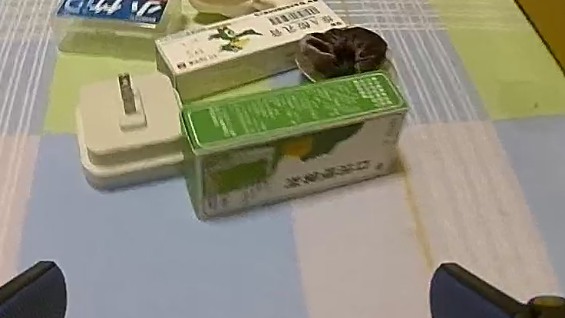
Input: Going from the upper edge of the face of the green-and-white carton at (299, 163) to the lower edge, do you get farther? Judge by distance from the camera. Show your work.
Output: Normal (right, down, forward): [0.34, 0.70, -0.63]
Result: Yes
